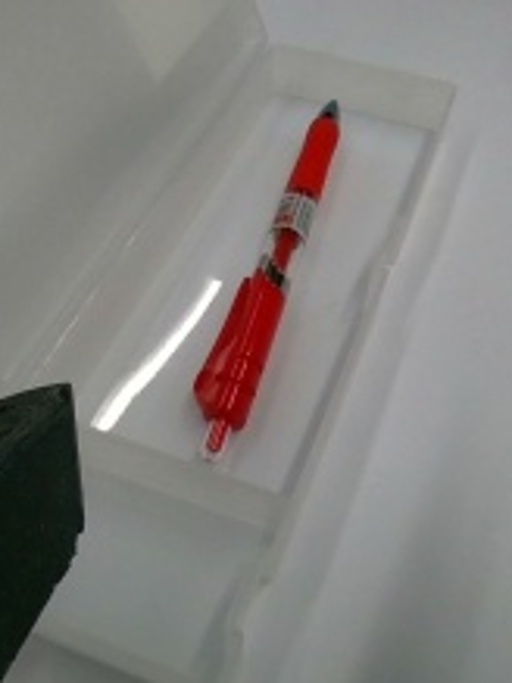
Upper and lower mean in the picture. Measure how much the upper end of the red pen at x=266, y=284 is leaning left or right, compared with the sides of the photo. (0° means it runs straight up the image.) Right by 21 degrees
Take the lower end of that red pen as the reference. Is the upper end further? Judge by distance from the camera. Yes
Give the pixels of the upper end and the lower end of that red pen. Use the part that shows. x=337, y=103 and x=200, y=456
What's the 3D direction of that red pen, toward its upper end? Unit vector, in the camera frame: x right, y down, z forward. (0.29, -0.78, 0.56)
